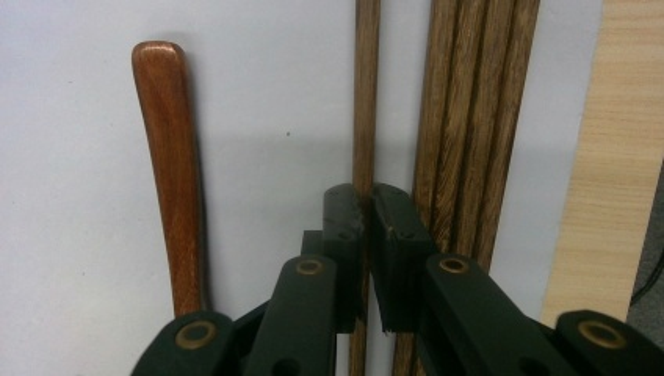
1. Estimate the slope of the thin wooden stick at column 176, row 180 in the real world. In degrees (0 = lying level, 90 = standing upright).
1°
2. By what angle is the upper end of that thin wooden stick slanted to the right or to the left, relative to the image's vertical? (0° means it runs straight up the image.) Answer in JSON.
{"direction": "left", "degrees": 7}
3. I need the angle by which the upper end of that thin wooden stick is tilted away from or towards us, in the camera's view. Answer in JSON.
{"direction": "towards", "degrees": 11}
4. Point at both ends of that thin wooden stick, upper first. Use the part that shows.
column 160, row 42 and column 192, row 312
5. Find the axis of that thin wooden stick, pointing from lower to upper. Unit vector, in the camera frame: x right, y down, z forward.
[-0.02, -0.98, -0.21]
